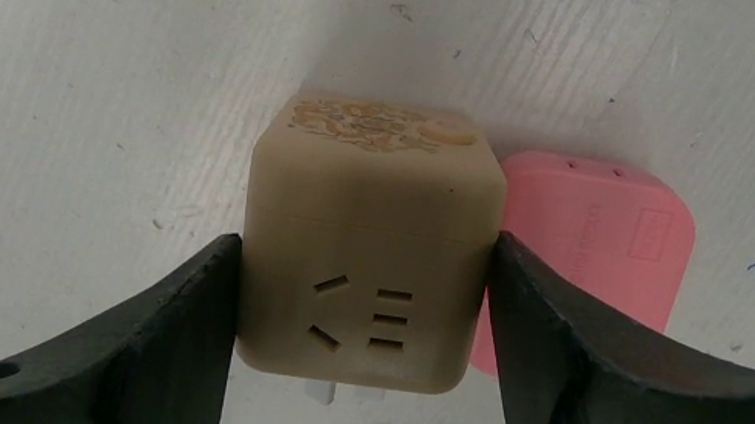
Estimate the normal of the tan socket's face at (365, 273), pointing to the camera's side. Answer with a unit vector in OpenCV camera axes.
x=-0.03, y=0.42, z=-0.91
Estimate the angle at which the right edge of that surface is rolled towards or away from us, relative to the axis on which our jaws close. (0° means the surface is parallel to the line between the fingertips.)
0°
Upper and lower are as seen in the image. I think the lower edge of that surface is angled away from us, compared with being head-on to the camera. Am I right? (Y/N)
Y
